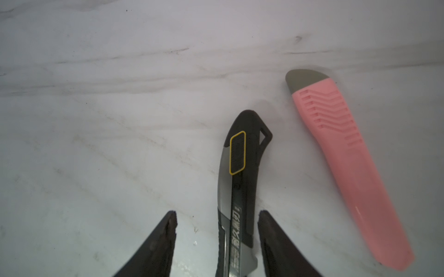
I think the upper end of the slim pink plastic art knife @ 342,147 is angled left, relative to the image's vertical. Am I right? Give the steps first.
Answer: Ends: upper 301,63; lower 404,270
Result: Yes
